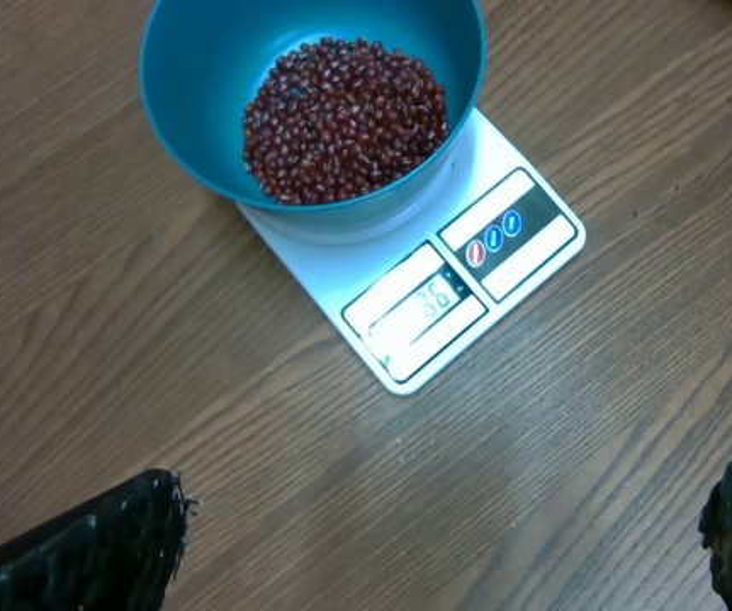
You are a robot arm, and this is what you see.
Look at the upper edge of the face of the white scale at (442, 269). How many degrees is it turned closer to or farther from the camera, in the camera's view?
12 degrees farther from the camera
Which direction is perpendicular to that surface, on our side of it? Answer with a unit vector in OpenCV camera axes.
(-0.10, -0.14, -0.99)
